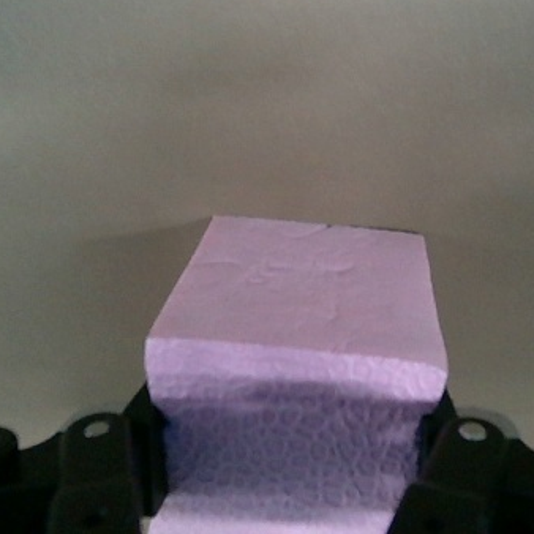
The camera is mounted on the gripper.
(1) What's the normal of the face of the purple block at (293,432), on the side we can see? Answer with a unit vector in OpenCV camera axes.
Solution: (-0.08, 0.45, -0.89)
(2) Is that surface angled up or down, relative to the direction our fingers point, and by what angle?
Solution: down by 12 degrees
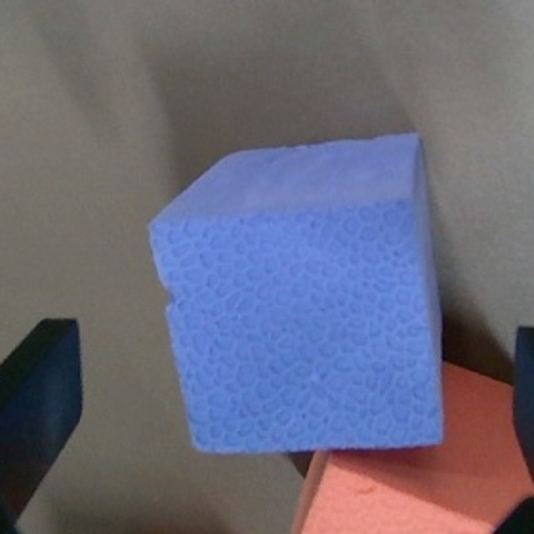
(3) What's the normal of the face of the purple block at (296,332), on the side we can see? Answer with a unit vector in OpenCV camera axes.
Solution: (-0.23, 0.41, -0.88)
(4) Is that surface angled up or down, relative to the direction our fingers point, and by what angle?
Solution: down by 6 degrees
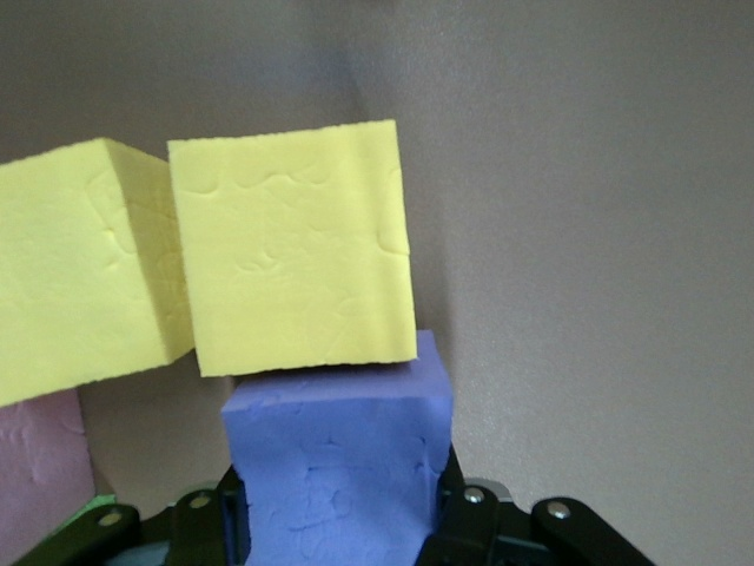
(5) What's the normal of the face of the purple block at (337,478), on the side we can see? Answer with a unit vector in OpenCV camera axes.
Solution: (0.02, 0.16, -0.99)
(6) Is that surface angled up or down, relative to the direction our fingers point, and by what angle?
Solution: down by 3 degrees
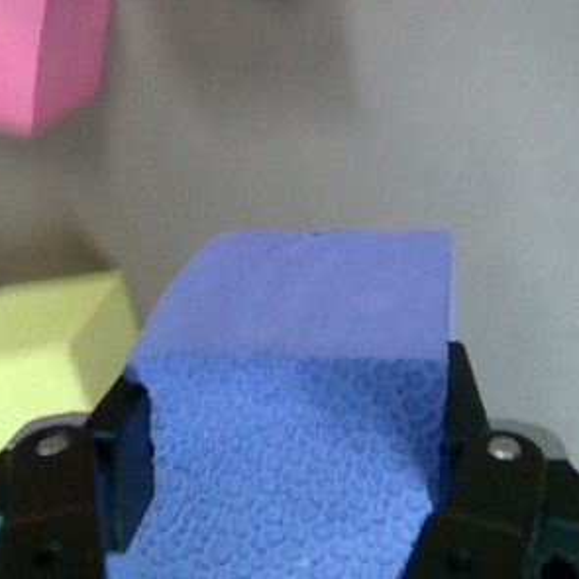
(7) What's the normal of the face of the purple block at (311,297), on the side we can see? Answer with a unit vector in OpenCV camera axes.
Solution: (-0.06, -0.89, -0.45)
